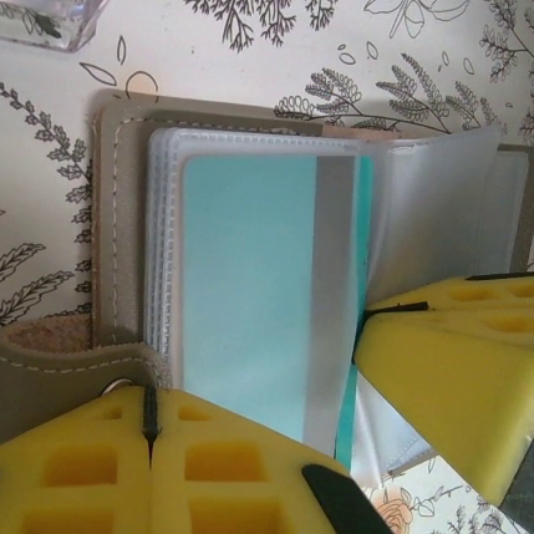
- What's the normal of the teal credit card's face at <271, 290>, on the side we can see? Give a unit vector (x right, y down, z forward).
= x=0.67, y=0.18, z=-0.72
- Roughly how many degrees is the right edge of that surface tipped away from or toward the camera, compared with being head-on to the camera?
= 44° away
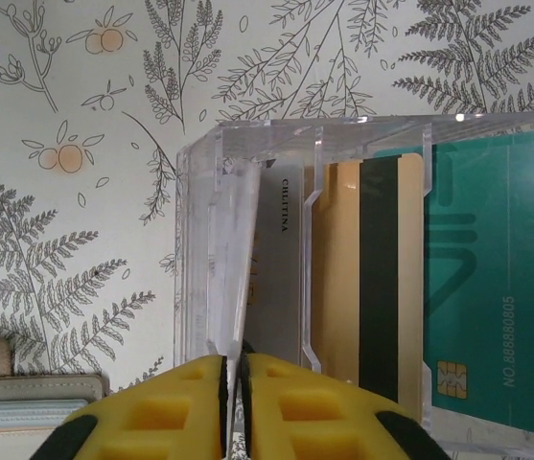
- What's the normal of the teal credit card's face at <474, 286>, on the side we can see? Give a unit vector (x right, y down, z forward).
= x=-0.52, y=-0.02, z=-0.85
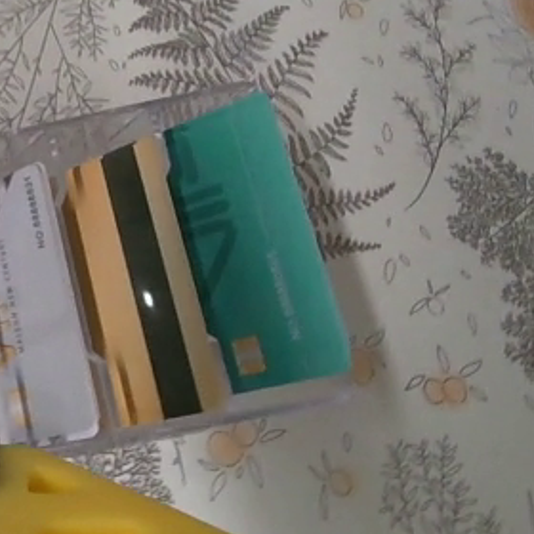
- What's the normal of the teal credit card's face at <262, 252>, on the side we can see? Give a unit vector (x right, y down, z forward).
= x=-0.25, y=-0.07, z=-0.97
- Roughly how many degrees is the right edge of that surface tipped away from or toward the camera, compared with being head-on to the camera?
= 15° toward
